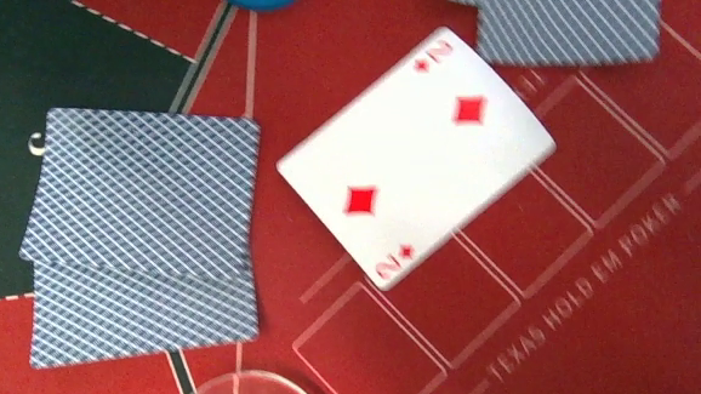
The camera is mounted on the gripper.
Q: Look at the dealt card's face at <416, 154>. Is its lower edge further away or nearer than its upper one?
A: Nearer.
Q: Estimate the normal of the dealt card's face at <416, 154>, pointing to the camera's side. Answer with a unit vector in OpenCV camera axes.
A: (0.00, -0.28, -0.96)
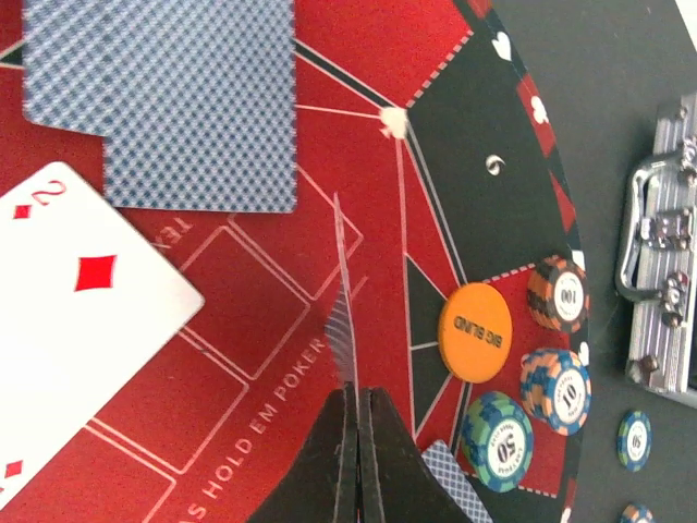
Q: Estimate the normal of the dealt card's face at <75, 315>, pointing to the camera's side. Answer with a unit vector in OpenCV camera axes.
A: (0.49, -0.05, -0.87)
